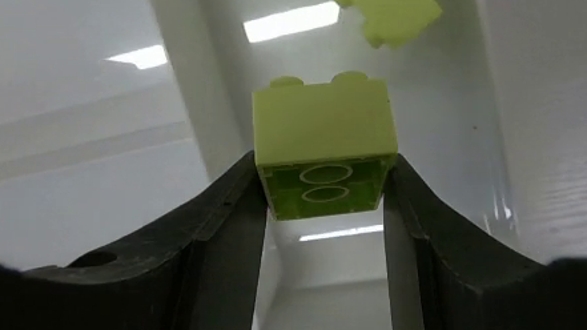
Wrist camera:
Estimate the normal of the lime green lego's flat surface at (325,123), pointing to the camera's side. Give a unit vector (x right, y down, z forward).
x=-0.06, y=-0.33, z=-0.94
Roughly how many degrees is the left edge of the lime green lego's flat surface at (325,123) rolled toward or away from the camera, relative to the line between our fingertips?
2 deg toward
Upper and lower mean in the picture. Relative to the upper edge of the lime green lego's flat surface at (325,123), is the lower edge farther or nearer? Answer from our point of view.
nearer
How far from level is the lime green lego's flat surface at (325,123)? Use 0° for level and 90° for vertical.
41 deg
